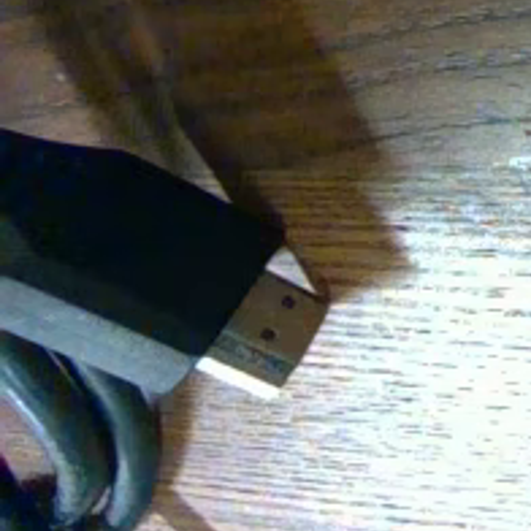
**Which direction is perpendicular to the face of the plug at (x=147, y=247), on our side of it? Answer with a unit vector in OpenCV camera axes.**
x=0.29, y=-0.32, z=-0.90

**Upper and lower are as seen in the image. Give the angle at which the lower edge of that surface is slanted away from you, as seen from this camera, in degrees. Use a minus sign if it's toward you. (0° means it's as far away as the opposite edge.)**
-20

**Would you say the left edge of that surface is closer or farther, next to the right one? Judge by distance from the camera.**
closer

